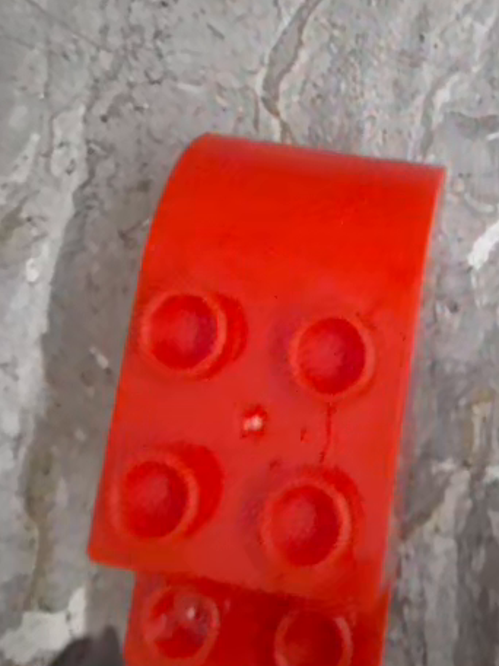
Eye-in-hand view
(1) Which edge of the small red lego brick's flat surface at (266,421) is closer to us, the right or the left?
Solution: Right
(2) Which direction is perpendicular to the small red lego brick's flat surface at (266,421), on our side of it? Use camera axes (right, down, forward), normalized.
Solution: x=-0.22, y=0.03, z=-0.98
